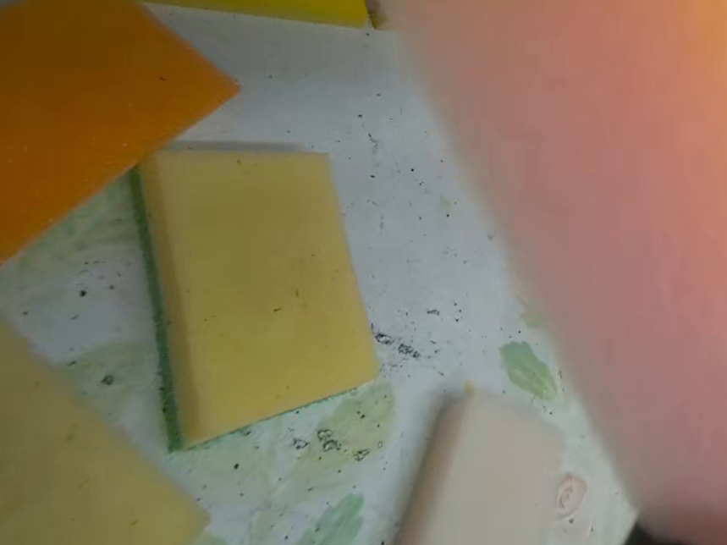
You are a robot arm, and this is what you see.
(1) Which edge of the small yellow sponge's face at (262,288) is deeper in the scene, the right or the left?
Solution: the right edge
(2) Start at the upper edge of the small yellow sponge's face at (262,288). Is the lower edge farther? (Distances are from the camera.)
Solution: no
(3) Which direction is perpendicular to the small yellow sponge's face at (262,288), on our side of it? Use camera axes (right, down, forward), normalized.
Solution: [0.51, -0.33, -0.79]
